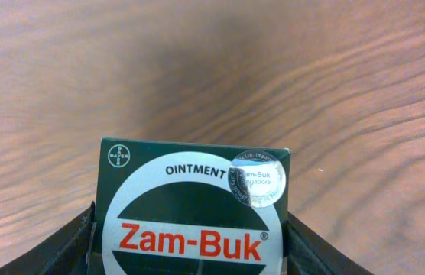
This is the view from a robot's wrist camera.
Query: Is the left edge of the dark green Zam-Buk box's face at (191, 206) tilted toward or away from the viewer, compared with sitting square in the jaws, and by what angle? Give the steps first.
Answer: Normal (right, down, forward): x=0.05, y=-0.14, z=-0.99
Line between the fingertips: x=1.00, y=0.01, z=0.10
Result: Away from the viewer by 3°
